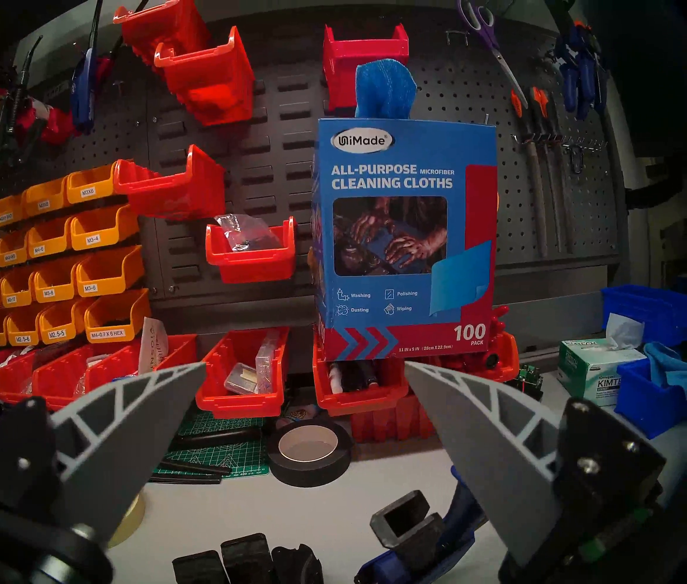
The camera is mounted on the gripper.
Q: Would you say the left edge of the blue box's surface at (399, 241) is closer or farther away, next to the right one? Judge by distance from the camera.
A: closer
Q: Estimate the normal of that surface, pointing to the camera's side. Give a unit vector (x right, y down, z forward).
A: x=0.14, y=0.19, z=-0.97
